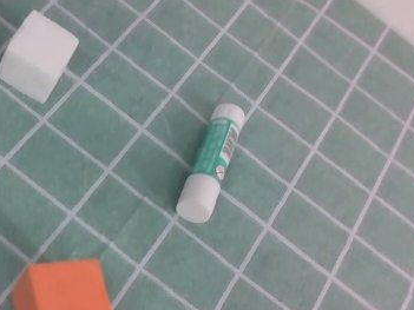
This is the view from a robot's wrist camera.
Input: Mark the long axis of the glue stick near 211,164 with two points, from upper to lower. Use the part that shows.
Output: 233,104 and 190,221
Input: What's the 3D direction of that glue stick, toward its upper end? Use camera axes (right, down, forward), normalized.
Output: [0.24, -0.69, 0.68]
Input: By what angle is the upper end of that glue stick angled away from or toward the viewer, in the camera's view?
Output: Away from the viewer by 42 deg.
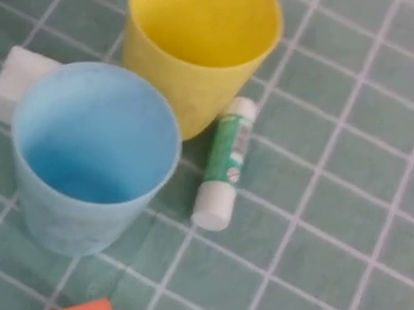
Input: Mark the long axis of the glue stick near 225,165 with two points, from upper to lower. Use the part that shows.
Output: 242,97 and 209,230
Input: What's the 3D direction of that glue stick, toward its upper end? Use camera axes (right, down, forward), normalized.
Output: [0.18, -0.78, 0.60]
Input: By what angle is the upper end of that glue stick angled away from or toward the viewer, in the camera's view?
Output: Away from the viewer by 37 deg.
